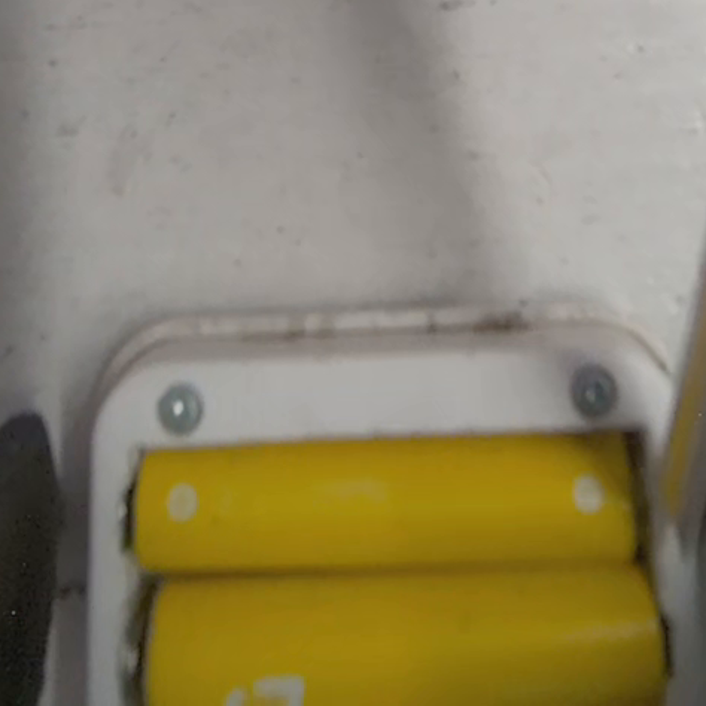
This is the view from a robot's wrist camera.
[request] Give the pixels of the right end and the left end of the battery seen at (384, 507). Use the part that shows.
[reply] (638, 501) and (131, 513)
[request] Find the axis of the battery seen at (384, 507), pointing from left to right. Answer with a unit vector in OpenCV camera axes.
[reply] (1.00, -0.02, 0.00)
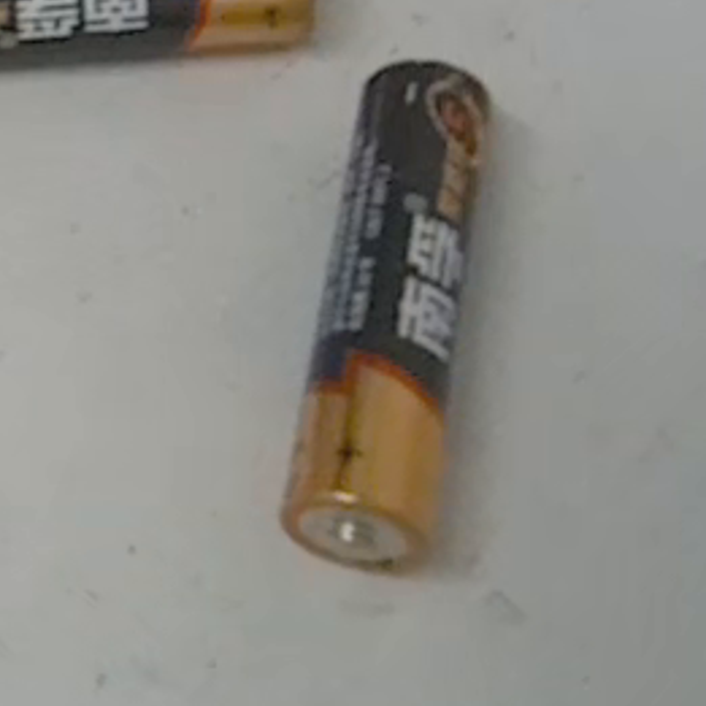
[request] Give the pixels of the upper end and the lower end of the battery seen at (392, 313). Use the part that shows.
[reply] (428, 62) and (356, 566)
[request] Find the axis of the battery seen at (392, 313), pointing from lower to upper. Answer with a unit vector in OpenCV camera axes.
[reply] (0.15, -0.84, 0.52)
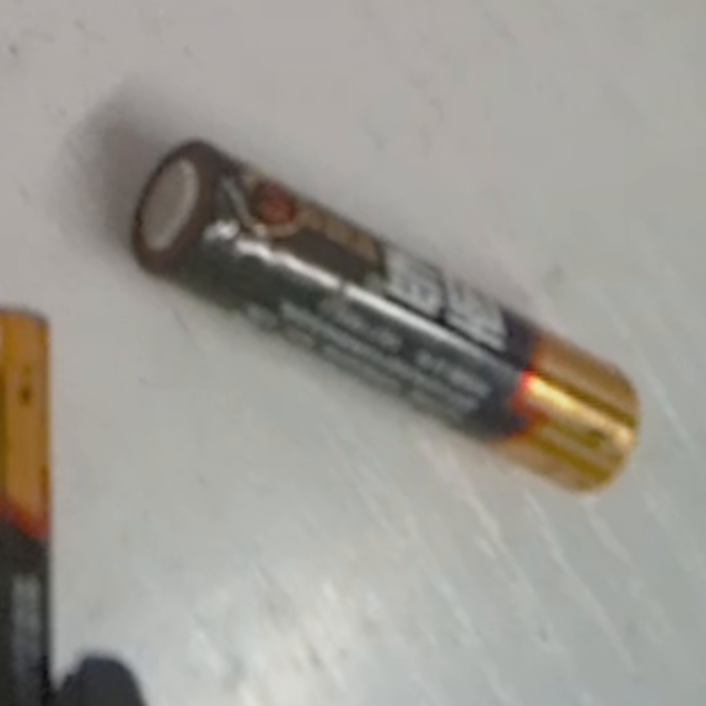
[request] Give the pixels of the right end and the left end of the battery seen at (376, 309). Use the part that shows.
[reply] (631, 450) and (147, 182)
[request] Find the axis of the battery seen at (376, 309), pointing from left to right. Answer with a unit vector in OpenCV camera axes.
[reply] (0.73, 0.35, 0.59)
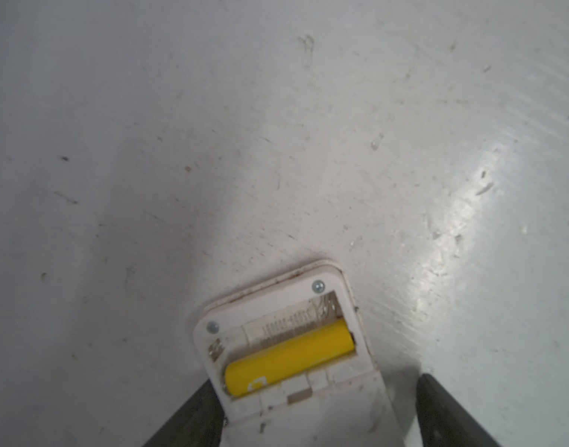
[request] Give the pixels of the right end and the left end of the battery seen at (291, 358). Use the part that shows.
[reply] (350, 333) and (225, 387)
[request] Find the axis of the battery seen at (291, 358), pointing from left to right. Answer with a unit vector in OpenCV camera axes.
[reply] (0.92, -0.38, -0.09)
